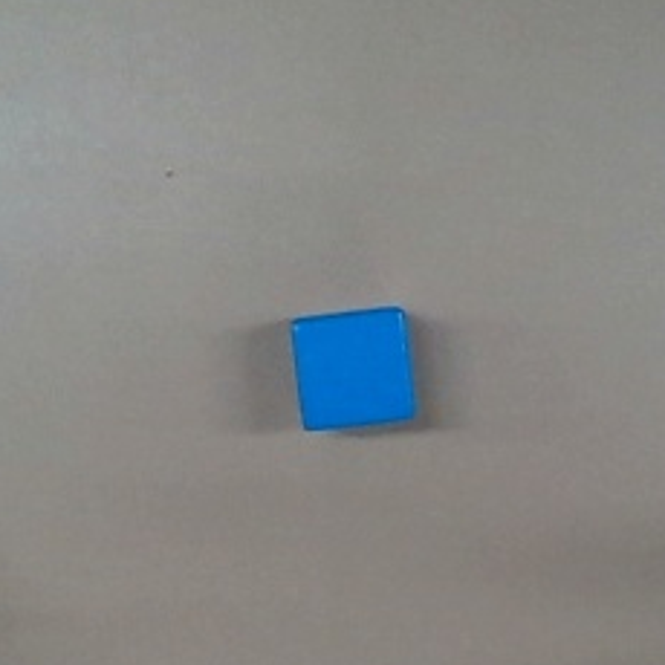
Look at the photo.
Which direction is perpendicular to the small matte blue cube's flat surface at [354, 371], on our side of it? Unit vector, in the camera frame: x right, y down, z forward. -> (0.01, 0.02, -1.00)
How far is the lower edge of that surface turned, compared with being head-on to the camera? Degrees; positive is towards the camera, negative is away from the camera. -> -3
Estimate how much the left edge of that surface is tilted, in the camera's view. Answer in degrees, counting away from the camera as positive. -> -2
